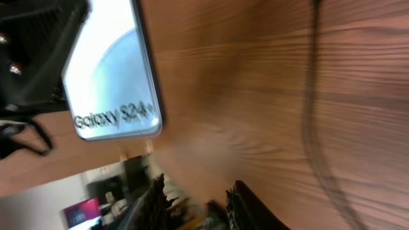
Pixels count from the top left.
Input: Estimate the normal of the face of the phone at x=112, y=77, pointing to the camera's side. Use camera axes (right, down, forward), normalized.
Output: x=-0.38, y=0.17, z=-0.91
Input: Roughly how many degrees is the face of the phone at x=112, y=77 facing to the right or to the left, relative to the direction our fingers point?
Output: left by 23°
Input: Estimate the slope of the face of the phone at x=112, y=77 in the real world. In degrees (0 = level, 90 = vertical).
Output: 32°
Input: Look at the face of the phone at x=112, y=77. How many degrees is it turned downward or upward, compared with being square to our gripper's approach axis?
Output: up by 14°
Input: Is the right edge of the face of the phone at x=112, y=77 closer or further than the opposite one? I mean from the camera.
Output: closer
